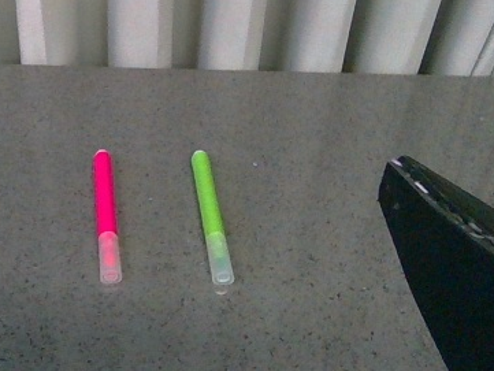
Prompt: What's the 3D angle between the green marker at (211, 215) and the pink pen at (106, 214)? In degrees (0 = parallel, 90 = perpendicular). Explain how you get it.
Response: Ends: upper (198, 150); lower (224, 285)
Axis, lower to upper (right, down, forward): [-0.18, -0.70, 0.69]
Other ends: upper (101, 149); lower (111, 284)
Other axis, lower to upper: [-0.25, -0.70, 0.67]
Result: 4 degrees.

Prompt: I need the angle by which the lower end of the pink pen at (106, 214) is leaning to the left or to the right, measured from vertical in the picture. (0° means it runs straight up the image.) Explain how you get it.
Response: Ends: lower (111, 284); upper (101, 149)
Result: To the right by 4 degrees.

